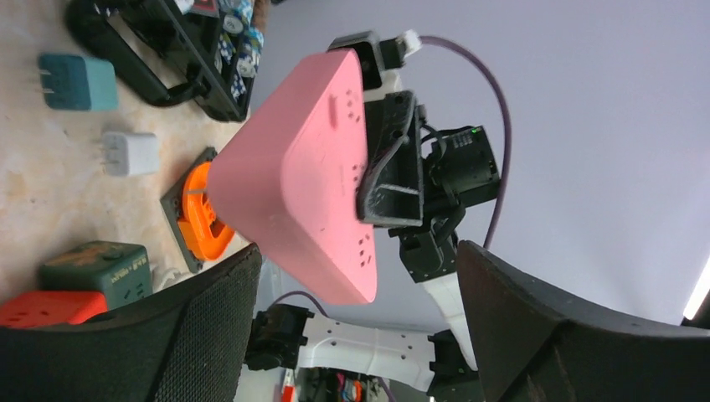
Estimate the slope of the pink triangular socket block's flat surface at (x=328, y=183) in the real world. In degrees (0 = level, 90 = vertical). 14°
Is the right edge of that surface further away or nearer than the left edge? Further away
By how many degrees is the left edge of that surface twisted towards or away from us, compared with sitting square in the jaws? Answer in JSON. {"direction": "towards", "degrees": 72}
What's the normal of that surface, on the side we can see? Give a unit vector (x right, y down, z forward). (0.95, -0.04, -0.32)
